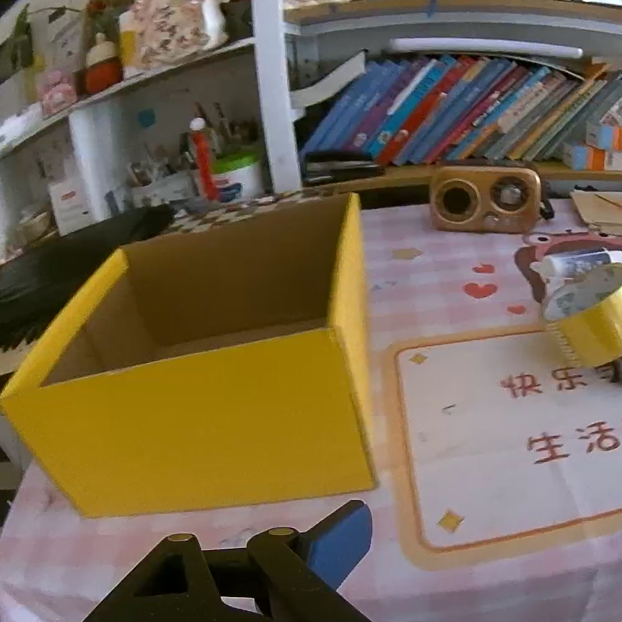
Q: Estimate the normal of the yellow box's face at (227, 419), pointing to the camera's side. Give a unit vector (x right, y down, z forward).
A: [-0.09, 0.52, -0.85]
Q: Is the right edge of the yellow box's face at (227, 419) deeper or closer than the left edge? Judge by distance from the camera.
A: closer
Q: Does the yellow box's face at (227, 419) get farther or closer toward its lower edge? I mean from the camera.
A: farther
